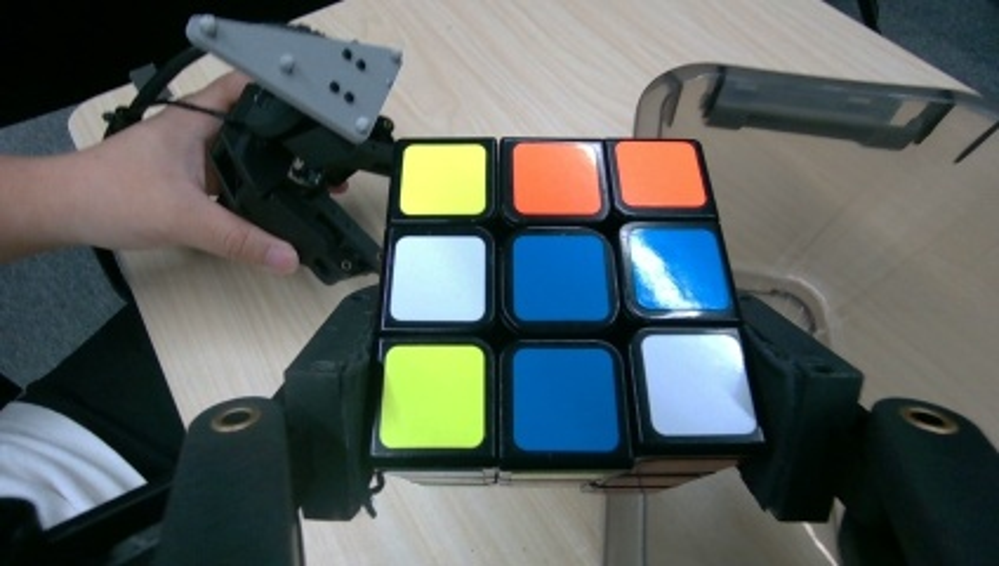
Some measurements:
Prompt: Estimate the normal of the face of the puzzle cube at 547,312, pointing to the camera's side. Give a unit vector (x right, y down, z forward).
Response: x=0.02, y=-0.42, z=-0.91

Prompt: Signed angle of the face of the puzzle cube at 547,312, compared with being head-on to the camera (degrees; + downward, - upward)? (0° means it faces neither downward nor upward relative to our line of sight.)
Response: -22

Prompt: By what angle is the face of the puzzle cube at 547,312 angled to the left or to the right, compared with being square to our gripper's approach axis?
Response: 0°

